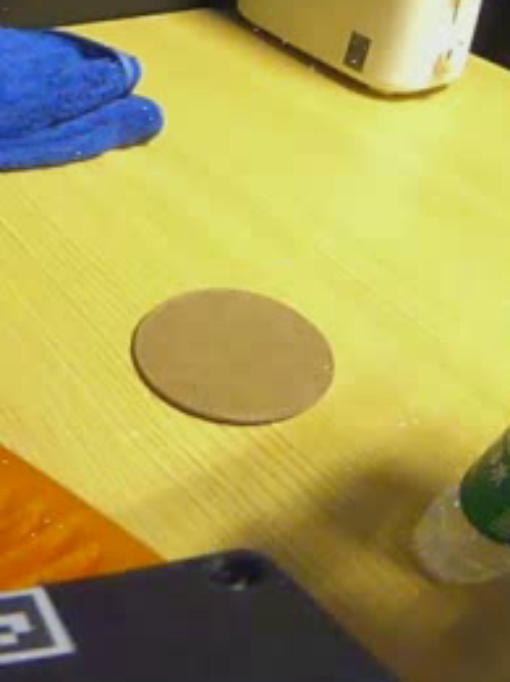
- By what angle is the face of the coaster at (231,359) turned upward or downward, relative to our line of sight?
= up by 47 degrees
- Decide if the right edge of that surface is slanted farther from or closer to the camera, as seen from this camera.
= farther
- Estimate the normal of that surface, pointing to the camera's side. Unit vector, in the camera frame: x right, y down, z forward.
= [0.33, -0.71, -0.63]
